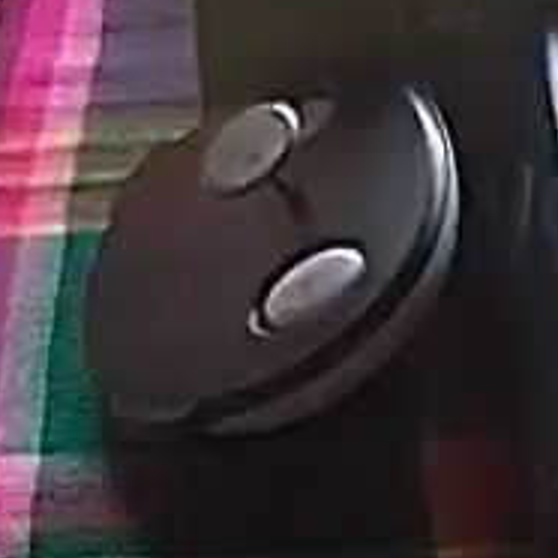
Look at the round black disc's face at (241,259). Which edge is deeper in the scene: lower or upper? upper
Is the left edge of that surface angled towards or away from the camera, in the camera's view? away
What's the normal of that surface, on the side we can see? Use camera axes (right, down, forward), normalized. x=-0.46, y=-0.62, z=-0.63
